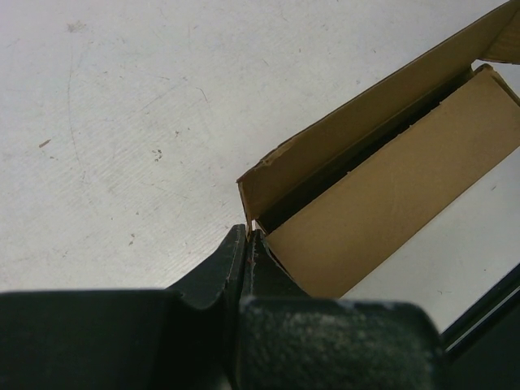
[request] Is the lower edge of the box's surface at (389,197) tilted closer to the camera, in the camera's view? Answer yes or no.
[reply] Yes
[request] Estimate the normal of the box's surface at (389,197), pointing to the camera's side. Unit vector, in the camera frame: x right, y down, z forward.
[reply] [0.05, -0.15, -0.99]
